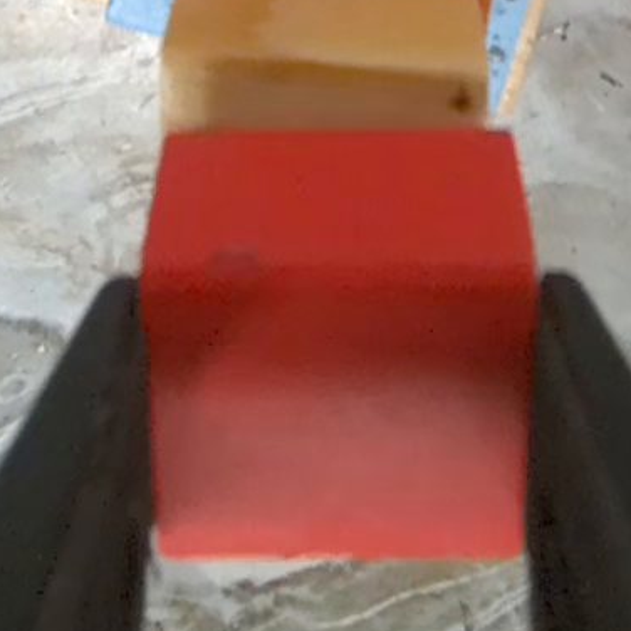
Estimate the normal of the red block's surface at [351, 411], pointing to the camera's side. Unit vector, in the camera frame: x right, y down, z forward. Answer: [-0.02, 0.66, -0.75]
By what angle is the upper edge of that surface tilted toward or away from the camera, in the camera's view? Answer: toward by 45°
